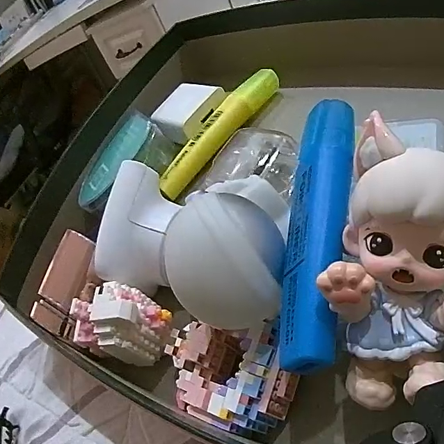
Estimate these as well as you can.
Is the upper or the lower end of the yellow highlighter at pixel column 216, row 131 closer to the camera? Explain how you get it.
Ends: upper column 275, row 72; lower column 163, row 194
Axis, lower to upper (right, down, forward): x=0.63, y=-0.77, z=0.08
Result: lower
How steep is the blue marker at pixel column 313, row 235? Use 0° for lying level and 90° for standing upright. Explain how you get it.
Ends: lower column 300, row 373; upper column 339, row 99
Axis, upper to lower (right, down, forward): x=-0.23, y=0.87, z=-0.44
Up: x=-0.51, y=-0.58, z=-0.64
Result: 6°
